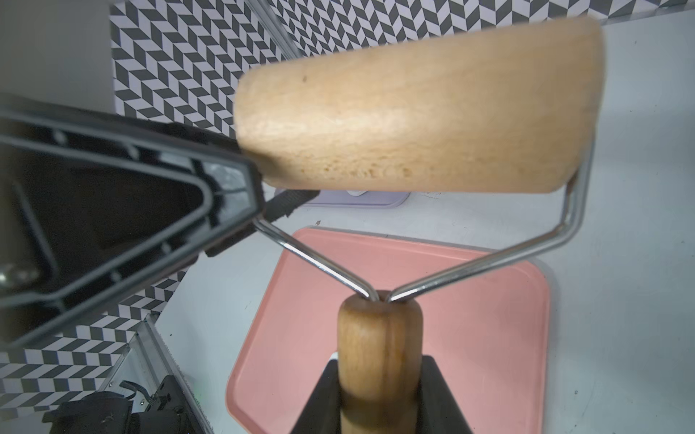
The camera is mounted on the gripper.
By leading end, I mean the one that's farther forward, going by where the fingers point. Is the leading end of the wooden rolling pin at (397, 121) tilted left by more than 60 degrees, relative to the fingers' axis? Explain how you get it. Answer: Ends: left (237, 138); right (600, 102)
Axis, right to left (right, down, forward): (-0.94, -0.01, 0.35)
Fingers: (0.06, -0.42, 0.91)
Result: Yep
